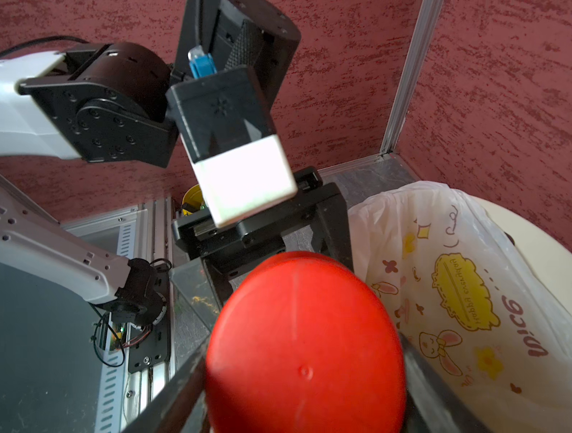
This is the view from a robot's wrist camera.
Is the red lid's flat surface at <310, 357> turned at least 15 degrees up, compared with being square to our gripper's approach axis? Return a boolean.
true
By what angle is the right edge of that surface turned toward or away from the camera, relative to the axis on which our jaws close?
away by 1 degree
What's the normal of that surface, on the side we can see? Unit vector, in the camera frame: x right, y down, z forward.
[-0.05, -0.21, -0.98]
